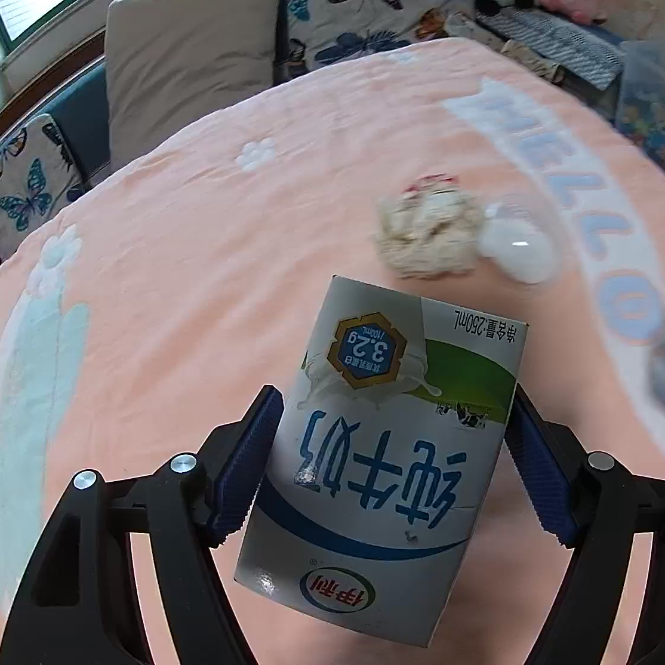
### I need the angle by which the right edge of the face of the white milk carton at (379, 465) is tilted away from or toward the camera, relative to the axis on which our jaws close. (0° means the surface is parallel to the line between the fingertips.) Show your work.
Normal (right, down, forward): x=-0.20, y=-0.30, z=-0.93
Line between the fingertips: x=0.99, y=0.01, z=-0.14
Result: Toward by 4°

